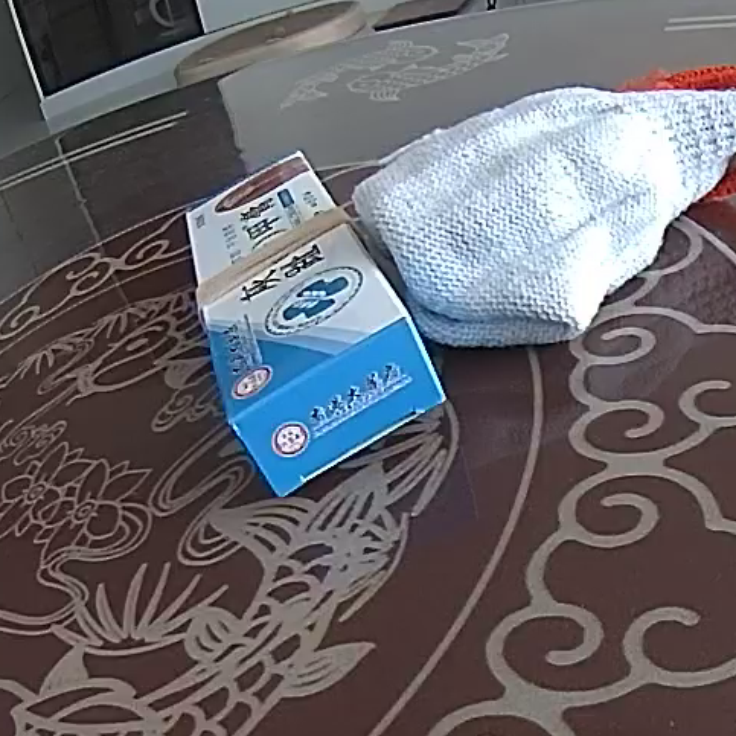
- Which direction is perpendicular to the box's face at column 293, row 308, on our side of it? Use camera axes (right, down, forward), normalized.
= (-0.40, -0.77, -0.50)
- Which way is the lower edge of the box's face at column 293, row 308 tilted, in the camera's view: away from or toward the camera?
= Toward the camera
